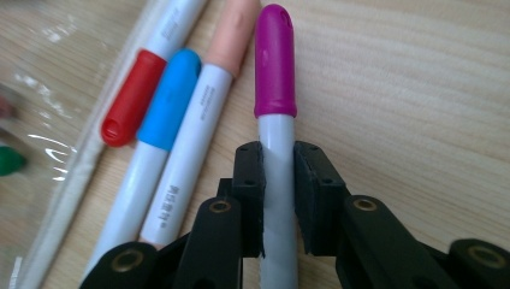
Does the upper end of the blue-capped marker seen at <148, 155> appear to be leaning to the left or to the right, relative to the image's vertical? To the right
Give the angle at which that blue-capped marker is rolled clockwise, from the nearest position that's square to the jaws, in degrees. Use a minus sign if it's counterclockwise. 21
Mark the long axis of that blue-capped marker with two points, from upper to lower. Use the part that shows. <189, 50> and <102, 277>
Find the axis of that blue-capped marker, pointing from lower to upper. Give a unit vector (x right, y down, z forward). (0.34, -0.94, 0.05)
